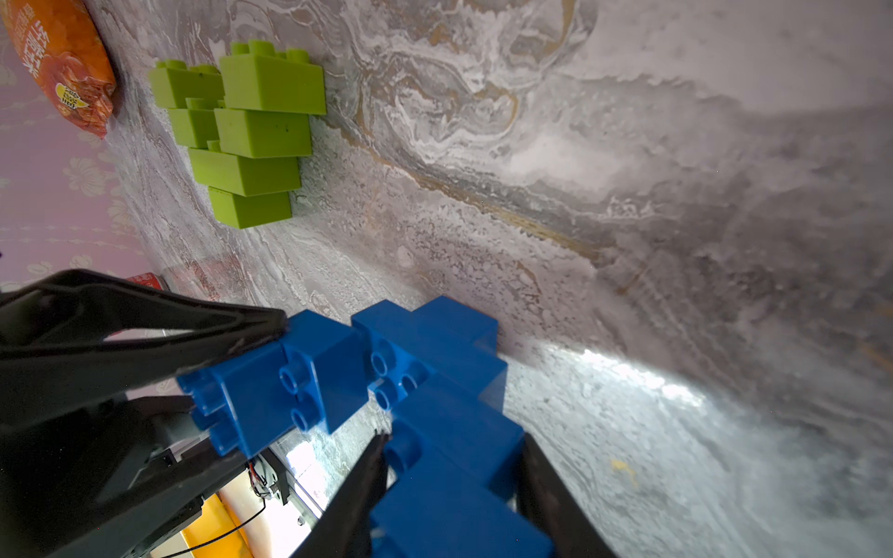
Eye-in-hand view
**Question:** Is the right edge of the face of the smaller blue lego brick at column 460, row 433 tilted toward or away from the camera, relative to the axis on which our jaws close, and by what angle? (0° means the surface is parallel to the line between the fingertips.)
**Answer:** 3° away

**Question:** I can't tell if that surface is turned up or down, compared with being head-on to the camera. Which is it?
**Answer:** up

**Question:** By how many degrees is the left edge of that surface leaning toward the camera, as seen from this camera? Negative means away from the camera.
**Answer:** 5

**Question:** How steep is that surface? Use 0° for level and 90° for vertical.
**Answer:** 87°

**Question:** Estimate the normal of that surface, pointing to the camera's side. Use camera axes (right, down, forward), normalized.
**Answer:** (0.05, -0.87, -0.49)

